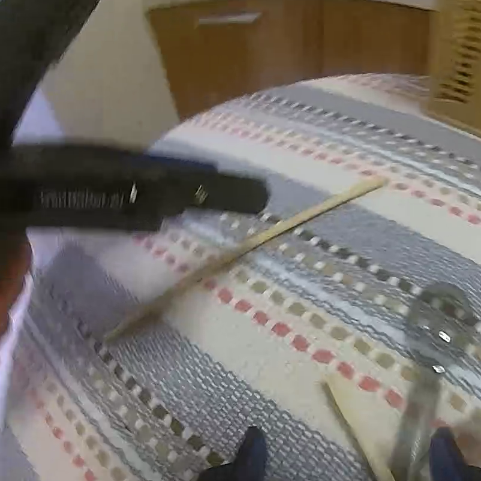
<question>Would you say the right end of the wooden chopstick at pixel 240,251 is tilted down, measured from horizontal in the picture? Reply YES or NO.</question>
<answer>NO</answer>
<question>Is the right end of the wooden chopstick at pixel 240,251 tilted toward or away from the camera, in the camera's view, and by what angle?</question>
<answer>7° away</answer>
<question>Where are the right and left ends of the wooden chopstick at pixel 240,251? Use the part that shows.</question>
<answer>386,177 and 104,340</answer>
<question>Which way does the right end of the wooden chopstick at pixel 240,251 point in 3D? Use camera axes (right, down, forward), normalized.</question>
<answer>[0.87, -0.48, 0.12]</answer>
